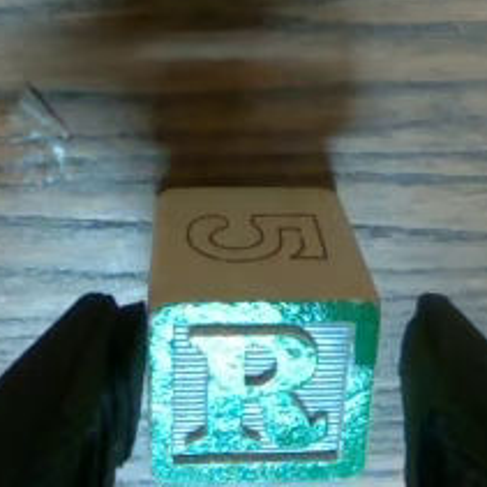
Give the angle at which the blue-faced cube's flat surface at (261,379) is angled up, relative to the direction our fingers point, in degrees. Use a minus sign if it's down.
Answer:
14
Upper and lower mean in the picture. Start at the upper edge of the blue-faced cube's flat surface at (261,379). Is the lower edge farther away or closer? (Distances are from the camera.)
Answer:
Farther away.
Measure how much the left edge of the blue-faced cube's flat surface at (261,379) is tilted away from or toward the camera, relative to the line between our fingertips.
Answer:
6 deg toward the camera.
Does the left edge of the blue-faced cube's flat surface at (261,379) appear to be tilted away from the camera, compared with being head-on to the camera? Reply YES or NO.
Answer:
NO
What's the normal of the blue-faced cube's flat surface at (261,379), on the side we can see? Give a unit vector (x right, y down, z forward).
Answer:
[0.09, 0.42, -0.90]
